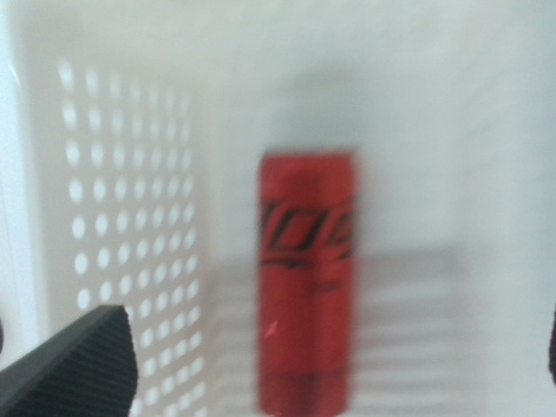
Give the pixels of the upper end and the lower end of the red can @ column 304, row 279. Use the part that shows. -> column 306, row 152 and column 303, row 416
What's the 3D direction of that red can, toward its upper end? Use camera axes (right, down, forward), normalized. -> (0.00, -1.00, -0.07)
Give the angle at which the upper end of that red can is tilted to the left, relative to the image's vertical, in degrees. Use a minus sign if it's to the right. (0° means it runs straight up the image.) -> -1
